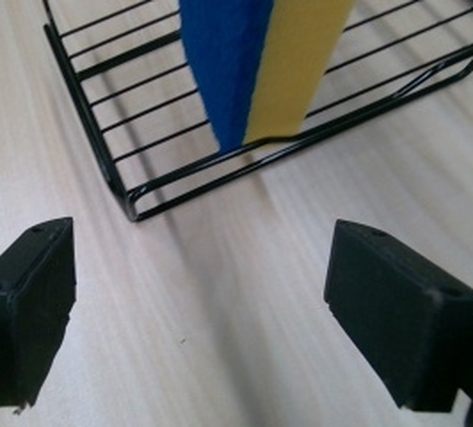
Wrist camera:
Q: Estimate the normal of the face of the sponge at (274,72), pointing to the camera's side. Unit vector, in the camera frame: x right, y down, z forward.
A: x=0.28, y=0.89, z=-0.37
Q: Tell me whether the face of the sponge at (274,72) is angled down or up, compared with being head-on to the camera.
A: Down.
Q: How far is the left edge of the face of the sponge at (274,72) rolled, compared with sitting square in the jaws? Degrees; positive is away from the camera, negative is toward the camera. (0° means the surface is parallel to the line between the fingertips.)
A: -12
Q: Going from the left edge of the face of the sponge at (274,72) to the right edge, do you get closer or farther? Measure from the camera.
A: Farther.
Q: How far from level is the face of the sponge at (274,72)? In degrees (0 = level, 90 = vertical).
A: 89°.
